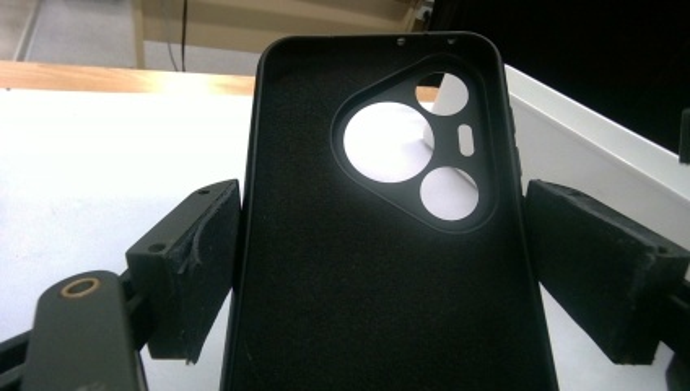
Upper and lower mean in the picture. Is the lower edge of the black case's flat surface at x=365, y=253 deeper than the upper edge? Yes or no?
no

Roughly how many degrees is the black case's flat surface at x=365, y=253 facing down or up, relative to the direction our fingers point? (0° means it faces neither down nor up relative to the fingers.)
36 degrees up

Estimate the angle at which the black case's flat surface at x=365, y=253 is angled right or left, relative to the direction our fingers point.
1 degree left

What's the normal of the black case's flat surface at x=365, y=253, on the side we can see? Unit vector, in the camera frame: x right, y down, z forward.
[-0.02, -0.32, -0.95]

